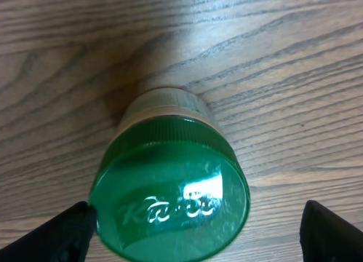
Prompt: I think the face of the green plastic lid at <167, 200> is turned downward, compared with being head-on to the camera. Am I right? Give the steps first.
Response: Normal (right, down, forward): [0.04, 0.39, -0.92]
Result: Yes

